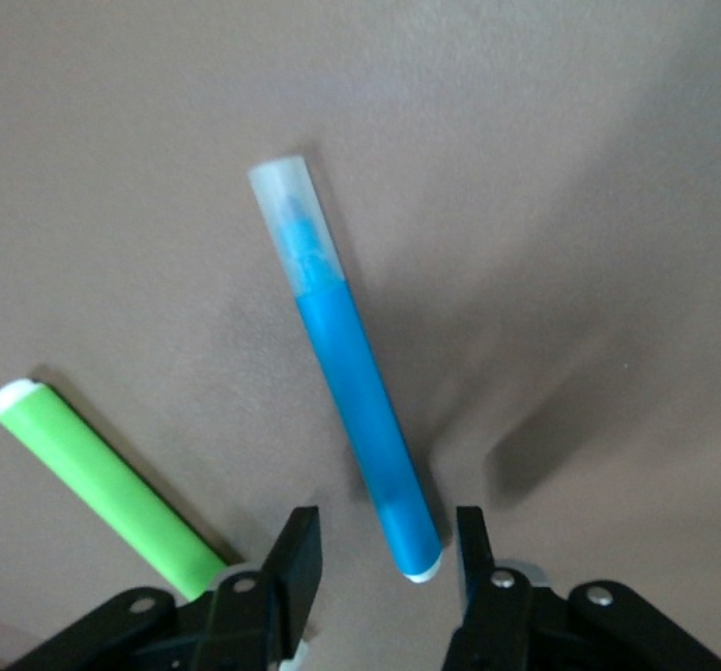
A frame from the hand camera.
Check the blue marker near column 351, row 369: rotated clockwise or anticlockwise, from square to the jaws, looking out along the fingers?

anticlockwise

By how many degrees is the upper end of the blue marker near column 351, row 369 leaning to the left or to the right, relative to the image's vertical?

20° to the left

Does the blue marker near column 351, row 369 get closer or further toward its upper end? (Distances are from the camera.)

closer

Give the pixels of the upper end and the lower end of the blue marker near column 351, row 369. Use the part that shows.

column 274, row 160 and column 430, row 579

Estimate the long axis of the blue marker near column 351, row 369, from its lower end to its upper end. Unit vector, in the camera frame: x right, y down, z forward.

[-0.33, -0.92, -0.19]

